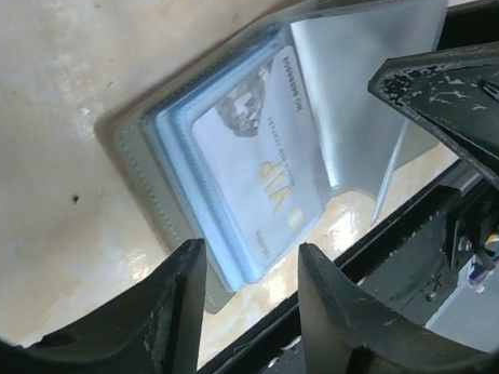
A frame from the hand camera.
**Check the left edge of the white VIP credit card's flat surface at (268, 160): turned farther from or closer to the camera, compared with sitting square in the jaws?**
Closer to the camera.

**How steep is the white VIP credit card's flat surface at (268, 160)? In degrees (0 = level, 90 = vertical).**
2 degrees.

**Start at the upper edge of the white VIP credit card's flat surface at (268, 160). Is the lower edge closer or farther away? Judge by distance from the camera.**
Farther away.

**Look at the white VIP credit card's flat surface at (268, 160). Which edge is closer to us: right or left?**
The left edge.

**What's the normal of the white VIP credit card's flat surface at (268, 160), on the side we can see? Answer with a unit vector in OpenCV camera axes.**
x=0.67, y=0.32, z=-0.67

